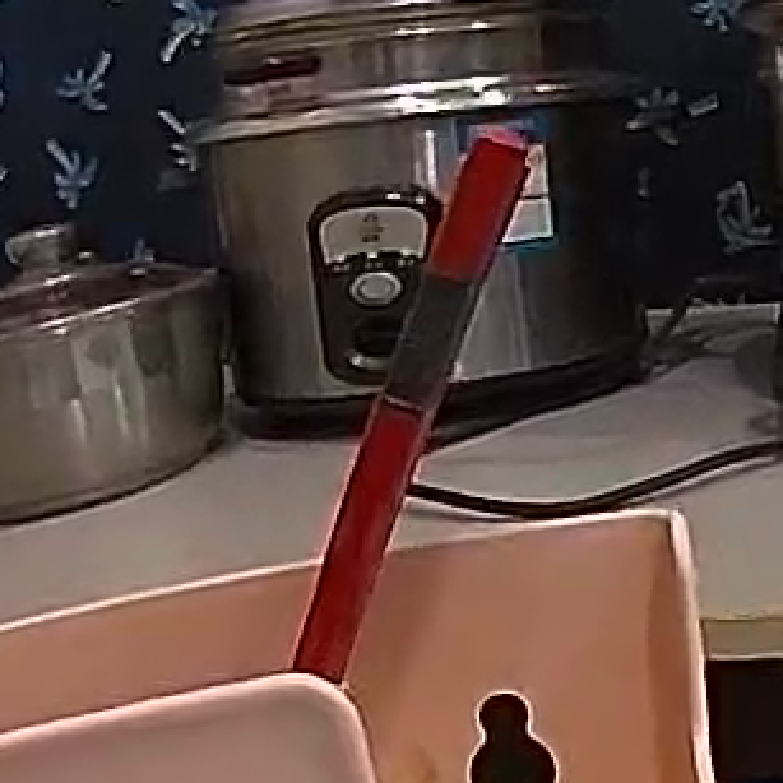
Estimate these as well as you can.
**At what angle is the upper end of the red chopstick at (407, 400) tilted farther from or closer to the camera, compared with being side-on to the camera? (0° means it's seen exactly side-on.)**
Closer by 15 degrees.

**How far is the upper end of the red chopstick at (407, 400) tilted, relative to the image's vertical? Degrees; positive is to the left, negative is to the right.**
-20

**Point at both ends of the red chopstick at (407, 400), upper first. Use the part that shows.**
(511, 131) and (314, 676)

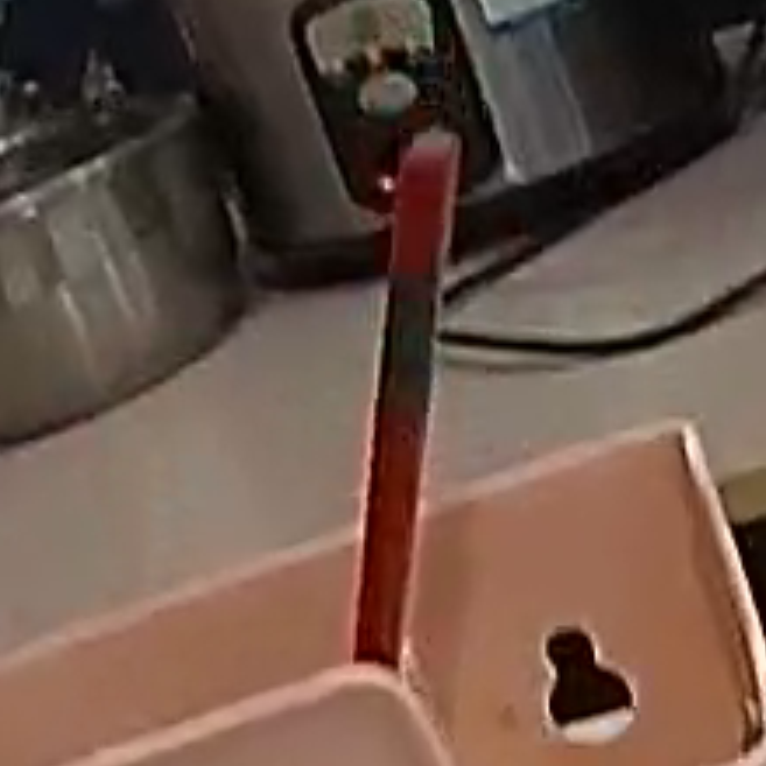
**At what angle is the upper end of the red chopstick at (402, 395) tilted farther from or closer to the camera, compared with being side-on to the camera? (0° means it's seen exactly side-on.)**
Closer by 24 degrees.

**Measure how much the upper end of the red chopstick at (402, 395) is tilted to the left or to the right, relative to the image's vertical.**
Right by 6 degrees.

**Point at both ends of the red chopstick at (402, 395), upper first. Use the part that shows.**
(431, 126) and (377, 664)

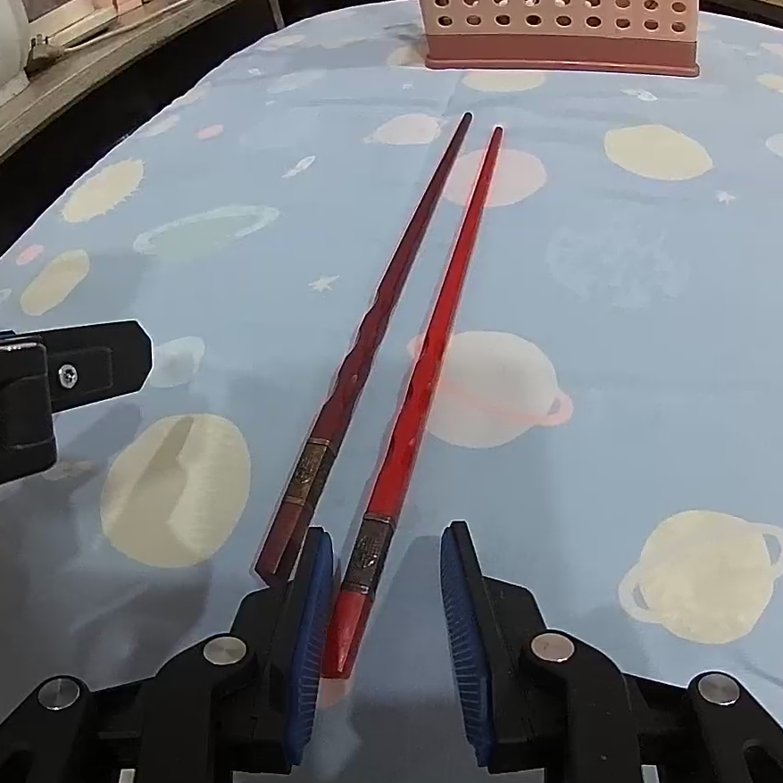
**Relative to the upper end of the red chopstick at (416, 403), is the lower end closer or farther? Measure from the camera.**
Closer.

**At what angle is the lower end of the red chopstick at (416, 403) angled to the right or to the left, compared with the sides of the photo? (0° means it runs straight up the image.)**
Left by 17 degrees.

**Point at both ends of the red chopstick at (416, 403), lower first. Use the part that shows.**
(328, 677) and (500, 127)

